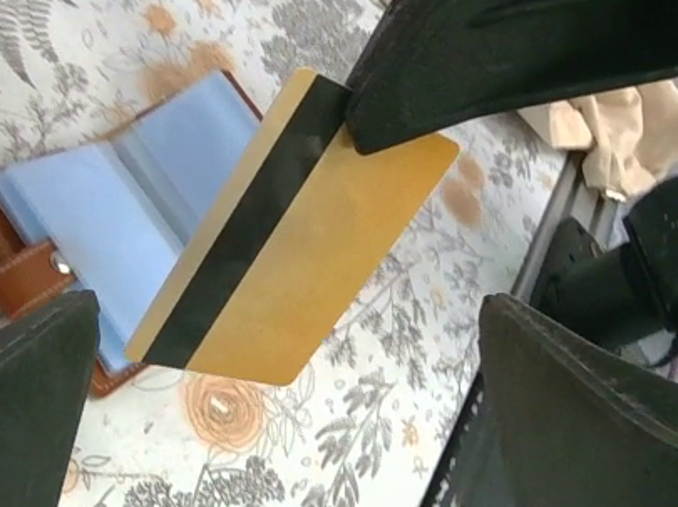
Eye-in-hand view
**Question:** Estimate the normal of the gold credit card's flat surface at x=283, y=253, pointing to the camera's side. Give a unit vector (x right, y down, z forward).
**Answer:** (0.37, 0.55, -0.75)

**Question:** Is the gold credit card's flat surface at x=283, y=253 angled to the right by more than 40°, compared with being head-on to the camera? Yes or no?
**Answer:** No.

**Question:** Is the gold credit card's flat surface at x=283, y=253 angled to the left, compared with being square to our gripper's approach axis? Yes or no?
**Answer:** No.

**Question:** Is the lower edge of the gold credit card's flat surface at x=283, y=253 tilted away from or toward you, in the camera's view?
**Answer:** Away.

